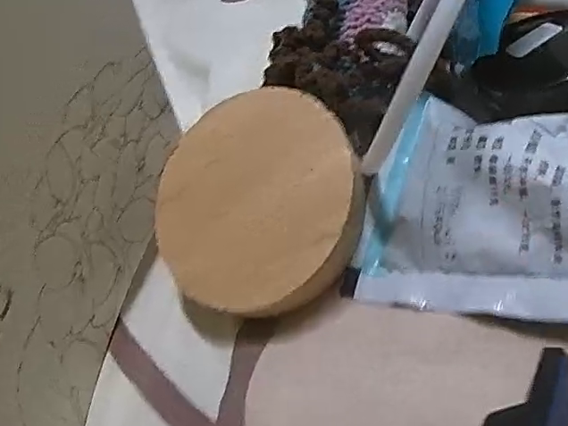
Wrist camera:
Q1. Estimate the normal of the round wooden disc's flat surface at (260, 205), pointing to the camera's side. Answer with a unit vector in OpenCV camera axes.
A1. [-0.35, -0.30, -0.89]

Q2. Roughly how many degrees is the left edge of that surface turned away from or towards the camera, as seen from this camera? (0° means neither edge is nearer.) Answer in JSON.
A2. {"direction": "away", "degrees": 24}

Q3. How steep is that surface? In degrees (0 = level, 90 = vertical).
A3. 25°

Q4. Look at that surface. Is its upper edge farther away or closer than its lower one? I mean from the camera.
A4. Farther away

